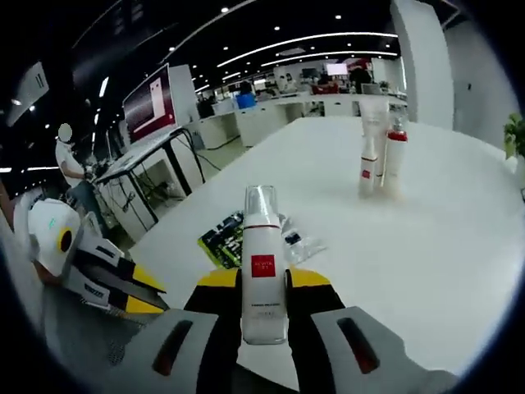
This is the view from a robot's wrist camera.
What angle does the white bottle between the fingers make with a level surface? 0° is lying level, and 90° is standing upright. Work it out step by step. Ends: upper x=259, y=186; lower x=266, y=344
Axis, lower to upper (right, down, forward): x=-0.04, y=-0.79, z=0.61
Up: x=-0.22, y=-0.81, z=-0.55
Result: 18 degrees.
